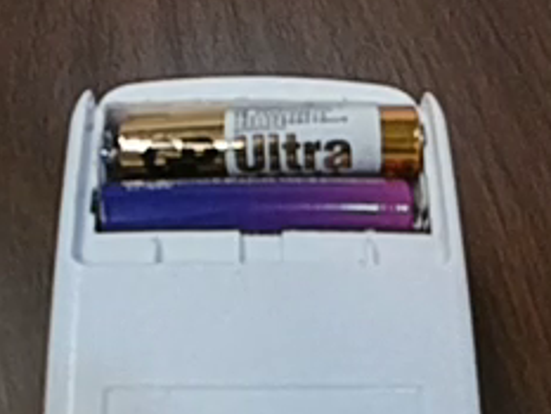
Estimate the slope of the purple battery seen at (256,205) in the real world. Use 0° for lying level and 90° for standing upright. 2°
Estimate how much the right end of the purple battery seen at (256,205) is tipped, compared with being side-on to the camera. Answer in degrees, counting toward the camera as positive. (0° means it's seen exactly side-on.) -1
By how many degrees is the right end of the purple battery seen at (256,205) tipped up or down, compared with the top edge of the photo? 0°
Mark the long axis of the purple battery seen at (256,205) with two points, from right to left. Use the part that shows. (415,207) and (97,209)
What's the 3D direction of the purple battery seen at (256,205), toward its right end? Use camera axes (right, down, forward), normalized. x=1.00, y=0.00, z=0.05
